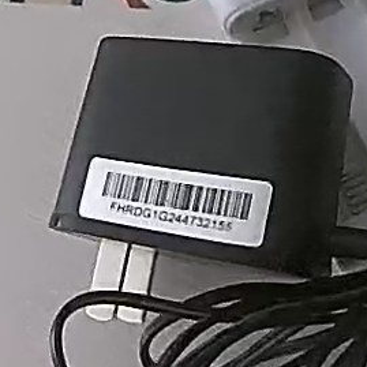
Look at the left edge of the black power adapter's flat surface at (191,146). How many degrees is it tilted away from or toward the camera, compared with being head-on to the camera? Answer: 22 deg away from the camera
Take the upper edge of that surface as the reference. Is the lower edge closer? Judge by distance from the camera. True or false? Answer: true
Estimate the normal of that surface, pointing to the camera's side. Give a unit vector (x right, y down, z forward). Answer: [-0.36, -0.28, -0.89]
